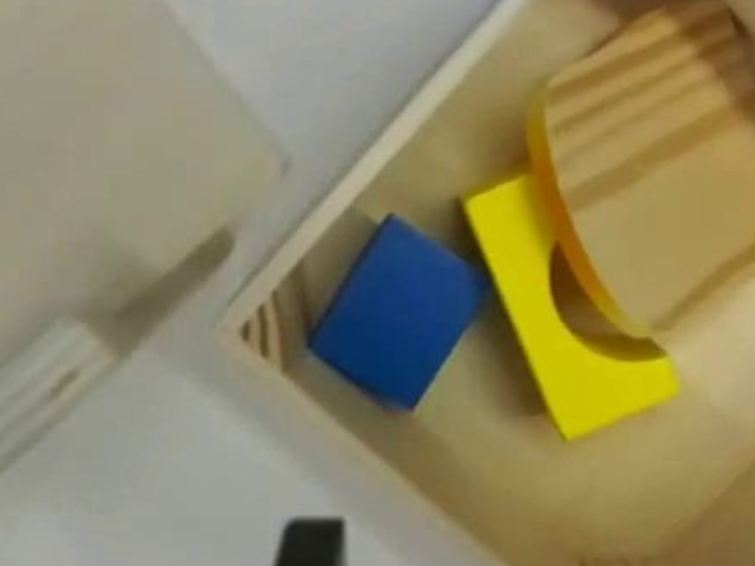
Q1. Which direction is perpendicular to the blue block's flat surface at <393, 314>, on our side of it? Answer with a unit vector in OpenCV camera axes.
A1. x=0.00, y=0.14, z=-0.99

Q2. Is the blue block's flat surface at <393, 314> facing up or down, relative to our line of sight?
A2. down

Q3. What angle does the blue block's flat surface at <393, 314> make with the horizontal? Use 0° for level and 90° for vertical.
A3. 0°

